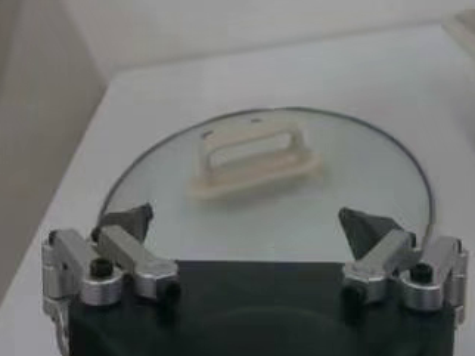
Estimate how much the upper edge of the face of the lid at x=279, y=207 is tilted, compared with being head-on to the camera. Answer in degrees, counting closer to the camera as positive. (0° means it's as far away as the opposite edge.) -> -46
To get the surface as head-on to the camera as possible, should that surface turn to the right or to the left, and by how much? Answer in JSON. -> {"turn": "right", "degrees": 8}
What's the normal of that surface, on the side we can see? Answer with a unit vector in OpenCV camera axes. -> x=-0.15, y=-0.76, z=-0.64
